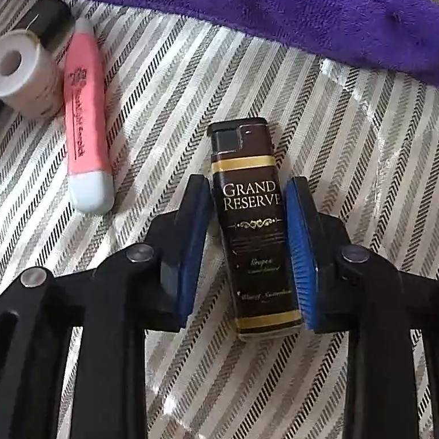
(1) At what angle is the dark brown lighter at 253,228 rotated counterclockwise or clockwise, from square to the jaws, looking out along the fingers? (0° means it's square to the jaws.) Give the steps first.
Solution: Ends: upper 237,119; lower 270,335
Axis, lower to upper (right, down, forward): (-0.12, -0.99, 0.11)
Fingers: (0.07, -0.57, 0.82)
Result: Counterclockwise by 11 degrees.
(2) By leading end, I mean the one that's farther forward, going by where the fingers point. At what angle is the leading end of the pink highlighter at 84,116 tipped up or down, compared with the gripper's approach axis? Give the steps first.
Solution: Ends: upper 80,17; lower 97,214
Axis, lower to upper (right, down, forward): (-0.25, -0.96, 0.12)
Fingers: (0.07, -0.57, 0.82)
Result: Up by 50 degrees.
